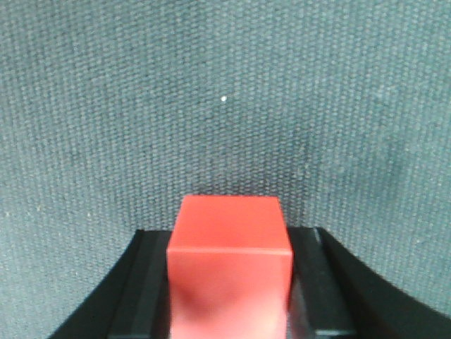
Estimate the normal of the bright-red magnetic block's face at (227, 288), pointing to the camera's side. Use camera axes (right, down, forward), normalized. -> (0.00, 0.39, -0.92)
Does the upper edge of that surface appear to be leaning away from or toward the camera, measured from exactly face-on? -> Toward.
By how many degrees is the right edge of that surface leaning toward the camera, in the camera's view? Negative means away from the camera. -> 0
